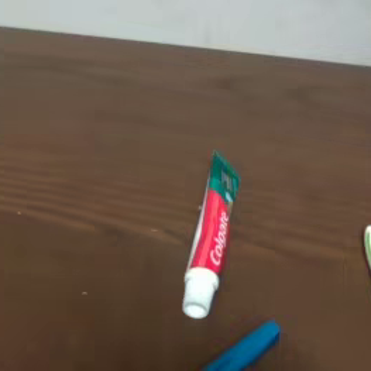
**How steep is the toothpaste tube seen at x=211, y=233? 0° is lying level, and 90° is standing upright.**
0°

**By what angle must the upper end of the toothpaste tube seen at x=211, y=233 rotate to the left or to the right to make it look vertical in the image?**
Turn it left by 12°

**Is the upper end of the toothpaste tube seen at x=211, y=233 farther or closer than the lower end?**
Farther

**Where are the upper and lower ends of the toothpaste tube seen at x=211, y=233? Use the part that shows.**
x=229, y=155 and x=193, y=317

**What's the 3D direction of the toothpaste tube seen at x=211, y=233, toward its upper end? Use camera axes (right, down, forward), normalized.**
[0.20, -0.63, 0.75]

